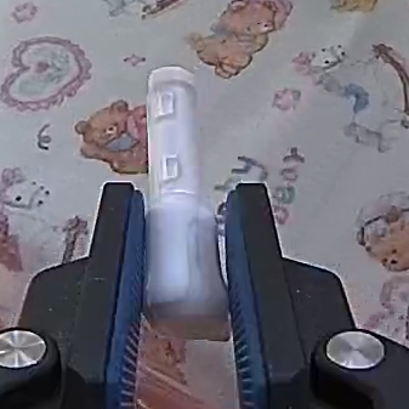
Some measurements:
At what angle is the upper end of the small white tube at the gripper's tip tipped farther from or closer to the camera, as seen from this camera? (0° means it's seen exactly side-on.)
42° farther from the camera

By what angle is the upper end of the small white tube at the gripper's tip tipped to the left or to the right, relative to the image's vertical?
4° to the left

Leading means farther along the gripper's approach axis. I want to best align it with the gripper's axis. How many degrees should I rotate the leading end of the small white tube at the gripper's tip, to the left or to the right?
turn it 4° to the right

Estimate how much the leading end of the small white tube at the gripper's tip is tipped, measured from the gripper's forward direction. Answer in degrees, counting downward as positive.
-20

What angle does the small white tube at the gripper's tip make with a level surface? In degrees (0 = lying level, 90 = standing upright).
7°

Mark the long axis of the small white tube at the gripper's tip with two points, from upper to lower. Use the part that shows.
<168, 66> and <188, 344>

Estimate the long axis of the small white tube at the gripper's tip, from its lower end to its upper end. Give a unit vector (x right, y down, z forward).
x=-0.08, y=-0.76, z=0.65

